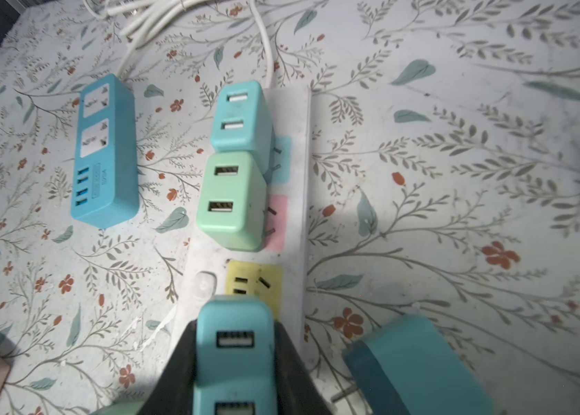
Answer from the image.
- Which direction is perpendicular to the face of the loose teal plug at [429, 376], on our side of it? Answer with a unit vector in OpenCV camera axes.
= x=-0.05, y=-0.36, z=-0.93
